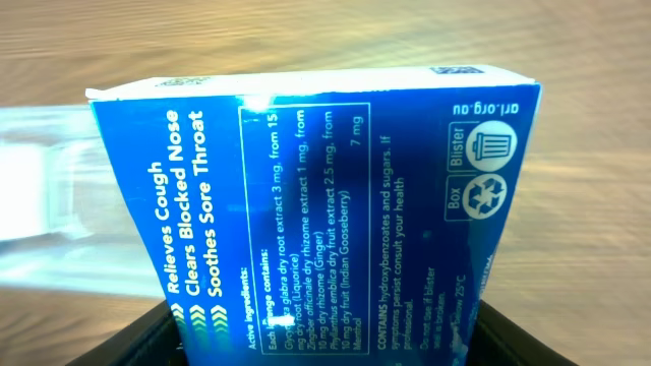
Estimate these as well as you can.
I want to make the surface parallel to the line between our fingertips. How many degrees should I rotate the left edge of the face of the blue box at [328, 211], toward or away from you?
turn it 2° toward me
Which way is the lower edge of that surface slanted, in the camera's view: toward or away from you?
away
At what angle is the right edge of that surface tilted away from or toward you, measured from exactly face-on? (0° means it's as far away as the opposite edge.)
2° toward
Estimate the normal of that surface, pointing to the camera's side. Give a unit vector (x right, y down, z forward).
x=-0.04, y=0.37, z=-0.93
